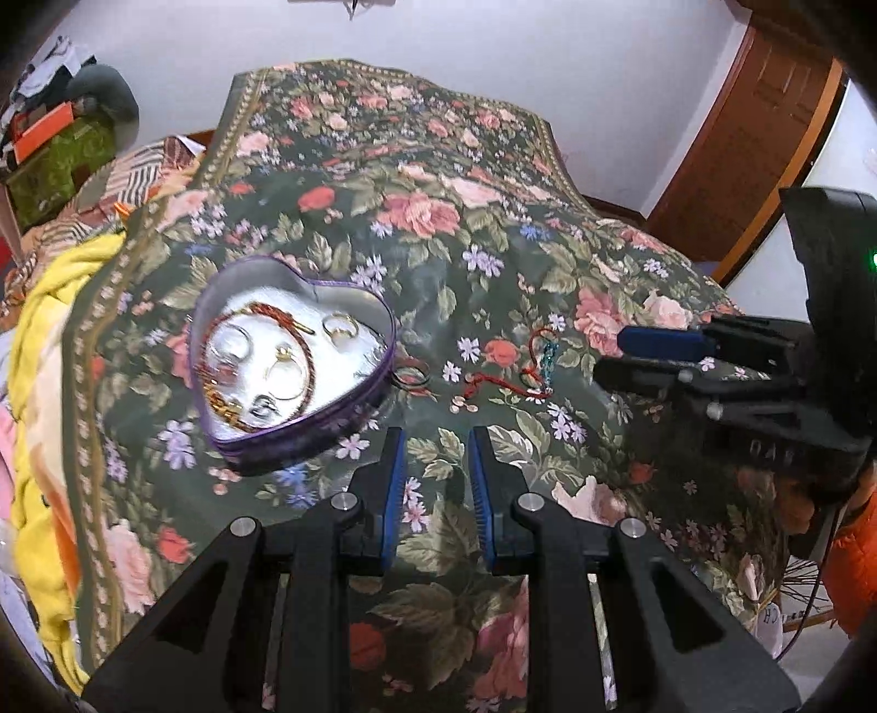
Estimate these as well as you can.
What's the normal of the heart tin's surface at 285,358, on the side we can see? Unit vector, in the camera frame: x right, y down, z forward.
[0.25, -0.52, -0.82]

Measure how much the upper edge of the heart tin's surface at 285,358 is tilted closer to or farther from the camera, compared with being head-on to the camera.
31° farther

